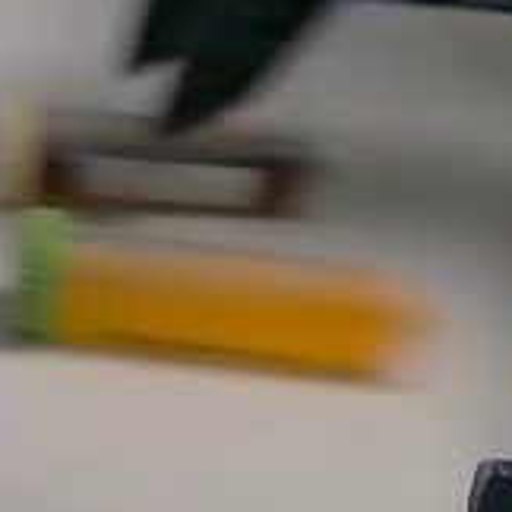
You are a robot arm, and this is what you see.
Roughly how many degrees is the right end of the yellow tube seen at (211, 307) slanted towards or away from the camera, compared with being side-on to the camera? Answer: Away from the camera by 8 degrees
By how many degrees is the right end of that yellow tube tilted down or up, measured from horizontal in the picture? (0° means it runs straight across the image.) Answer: Down by 8 degrees
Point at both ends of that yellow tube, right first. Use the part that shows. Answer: (419, 334) and (13, 281)
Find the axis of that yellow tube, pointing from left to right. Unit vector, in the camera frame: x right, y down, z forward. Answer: x=0.98, y=0.14, z=0.16
